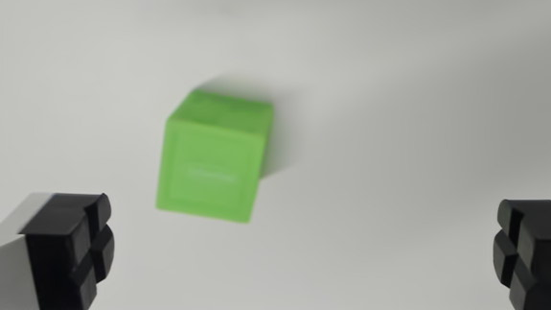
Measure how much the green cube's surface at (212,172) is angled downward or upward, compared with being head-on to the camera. downward by 25 degrees
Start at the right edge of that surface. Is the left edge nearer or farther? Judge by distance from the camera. farther
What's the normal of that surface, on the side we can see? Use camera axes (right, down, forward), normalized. (-0.10, 0.39, -0.92)
